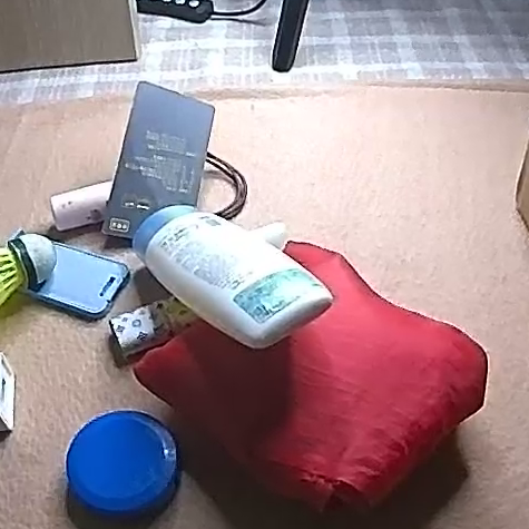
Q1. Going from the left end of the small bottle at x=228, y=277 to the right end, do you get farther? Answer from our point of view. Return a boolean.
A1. False

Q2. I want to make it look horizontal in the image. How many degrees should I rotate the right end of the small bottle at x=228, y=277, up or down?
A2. Turn it 31° up.

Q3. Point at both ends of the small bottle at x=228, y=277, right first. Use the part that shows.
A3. x=317, y=330 and x=139, y=223

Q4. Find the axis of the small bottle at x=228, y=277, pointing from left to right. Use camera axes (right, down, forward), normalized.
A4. x=0.58, y=0.31, z=-0.76

